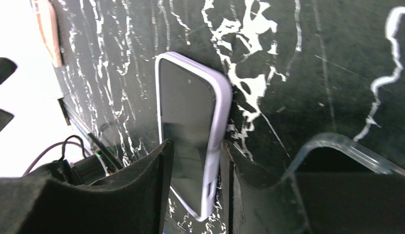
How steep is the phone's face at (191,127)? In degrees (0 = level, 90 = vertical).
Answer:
4 degrees
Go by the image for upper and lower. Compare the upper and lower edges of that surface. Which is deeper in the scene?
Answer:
lower
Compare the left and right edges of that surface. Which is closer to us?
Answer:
right
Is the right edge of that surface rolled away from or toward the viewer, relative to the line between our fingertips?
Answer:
toward
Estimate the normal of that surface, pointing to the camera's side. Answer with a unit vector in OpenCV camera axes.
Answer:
(-0.76, 0.31, -0.57)
